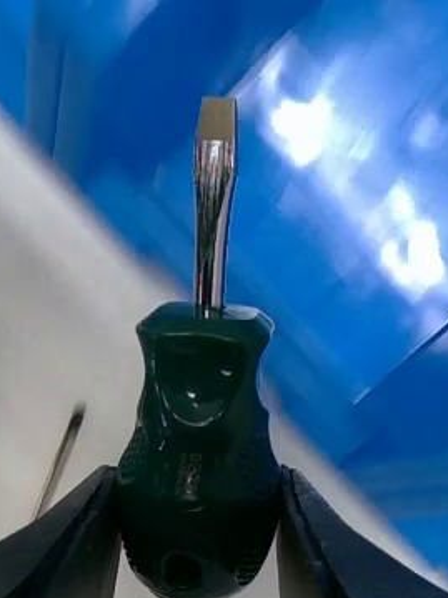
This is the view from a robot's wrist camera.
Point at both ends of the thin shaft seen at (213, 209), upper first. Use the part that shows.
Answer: (220, 97) and (206, 312)
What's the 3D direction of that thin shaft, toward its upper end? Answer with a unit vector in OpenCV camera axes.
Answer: (0.07, -0.99, -0.09)
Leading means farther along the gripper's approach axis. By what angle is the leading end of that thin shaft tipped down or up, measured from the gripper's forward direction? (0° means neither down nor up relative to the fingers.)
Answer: 54 deg up
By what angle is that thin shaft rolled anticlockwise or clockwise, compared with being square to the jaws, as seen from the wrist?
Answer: 4 deg clockwise
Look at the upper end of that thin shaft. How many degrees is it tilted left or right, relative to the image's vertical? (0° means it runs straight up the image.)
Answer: 4 deg right
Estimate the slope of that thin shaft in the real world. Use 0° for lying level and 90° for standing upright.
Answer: 1 deg
